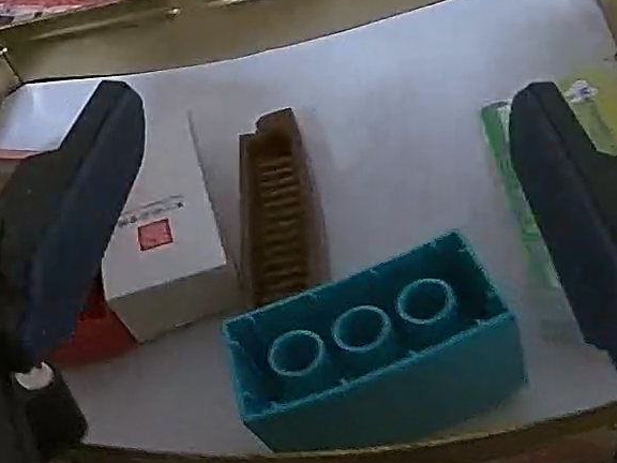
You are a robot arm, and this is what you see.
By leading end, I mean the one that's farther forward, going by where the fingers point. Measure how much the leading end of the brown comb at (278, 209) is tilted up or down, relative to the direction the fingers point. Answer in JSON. {"direction": "up", "degrees": 12}
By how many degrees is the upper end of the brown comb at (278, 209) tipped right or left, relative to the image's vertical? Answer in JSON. {"direction": "left", "degrees": 4}
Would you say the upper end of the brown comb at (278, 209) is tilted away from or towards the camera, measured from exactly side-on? Away.
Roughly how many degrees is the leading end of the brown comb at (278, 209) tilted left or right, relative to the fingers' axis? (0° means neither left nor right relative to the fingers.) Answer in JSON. {"direction": "left", "degrees": 6}
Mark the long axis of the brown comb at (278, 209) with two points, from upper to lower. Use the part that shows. (271, 110) and (286, 307)
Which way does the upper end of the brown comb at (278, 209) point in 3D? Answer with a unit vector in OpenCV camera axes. [-0.09, -0.81, 0.58]
